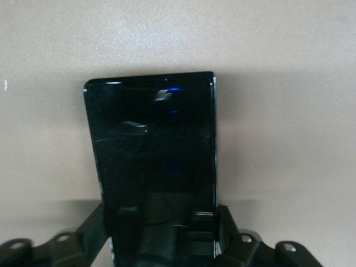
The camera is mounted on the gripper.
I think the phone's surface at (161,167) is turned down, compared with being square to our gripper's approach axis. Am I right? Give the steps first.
Normal (right, down, forward): [-0.03, 0.26, -0.96]
Fingers: [0.00, -0.11, 0.99]
Result: yes
